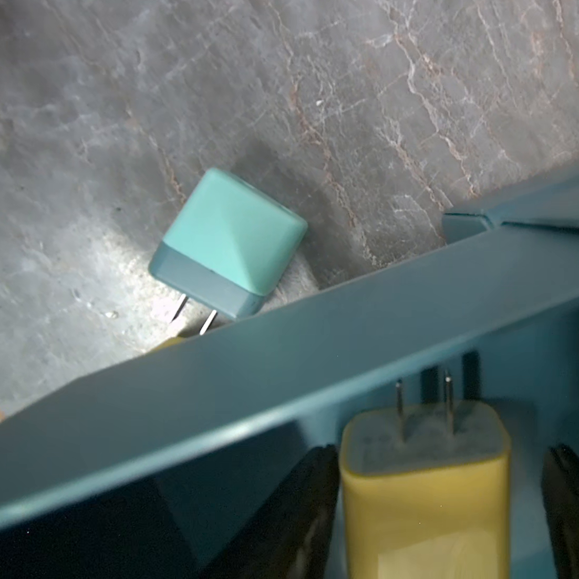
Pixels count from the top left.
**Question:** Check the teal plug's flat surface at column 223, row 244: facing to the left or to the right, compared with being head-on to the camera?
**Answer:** left

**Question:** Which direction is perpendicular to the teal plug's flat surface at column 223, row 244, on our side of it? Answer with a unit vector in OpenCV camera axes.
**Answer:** [-0.15, 0.17, -0.97]

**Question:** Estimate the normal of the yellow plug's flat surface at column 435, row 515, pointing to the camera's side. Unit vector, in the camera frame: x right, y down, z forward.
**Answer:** [-0.24, 0.18, -0.95]

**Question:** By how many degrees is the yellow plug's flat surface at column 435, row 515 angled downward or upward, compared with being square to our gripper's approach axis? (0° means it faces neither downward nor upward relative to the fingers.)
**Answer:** up by 20°

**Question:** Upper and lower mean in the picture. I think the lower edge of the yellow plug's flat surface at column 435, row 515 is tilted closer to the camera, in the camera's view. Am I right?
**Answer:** no

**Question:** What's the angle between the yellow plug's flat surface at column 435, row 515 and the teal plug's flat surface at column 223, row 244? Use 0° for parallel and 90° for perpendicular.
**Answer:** 5°

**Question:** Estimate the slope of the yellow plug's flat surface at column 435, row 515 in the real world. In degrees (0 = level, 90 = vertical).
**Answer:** 4°

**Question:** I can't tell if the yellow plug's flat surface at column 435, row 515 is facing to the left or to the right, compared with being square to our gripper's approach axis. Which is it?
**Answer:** right

